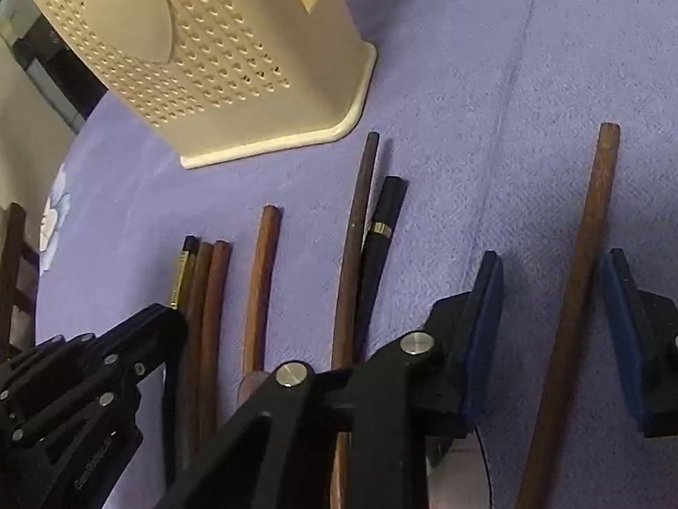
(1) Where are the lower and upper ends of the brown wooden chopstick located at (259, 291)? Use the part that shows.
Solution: (252, 377) and (274, 205)
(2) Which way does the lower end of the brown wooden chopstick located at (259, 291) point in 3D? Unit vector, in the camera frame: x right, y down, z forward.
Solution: (-0.13, 0.93, -0.33)
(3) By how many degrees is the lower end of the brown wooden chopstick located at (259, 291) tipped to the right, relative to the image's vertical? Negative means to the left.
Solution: -7
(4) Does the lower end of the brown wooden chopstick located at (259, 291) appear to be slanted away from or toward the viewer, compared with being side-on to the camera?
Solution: Toward.
